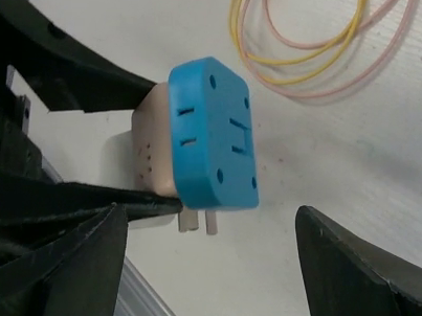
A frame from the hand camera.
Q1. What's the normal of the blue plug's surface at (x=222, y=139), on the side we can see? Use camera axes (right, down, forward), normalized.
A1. x=0.83, y=-0.14, z=-0.54

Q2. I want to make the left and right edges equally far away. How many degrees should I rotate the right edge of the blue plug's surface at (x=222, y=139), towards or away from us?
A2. Turn it 59 deg towards us

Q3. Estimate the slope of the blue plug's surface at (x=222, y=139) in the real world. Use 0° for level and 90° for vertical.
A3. 81 deg

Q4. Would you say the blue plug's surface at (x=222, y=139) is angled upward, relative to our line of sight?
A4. Yep

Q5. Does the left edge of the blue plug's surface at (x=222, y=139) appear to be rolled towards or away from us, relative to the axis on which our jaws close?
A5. Towards

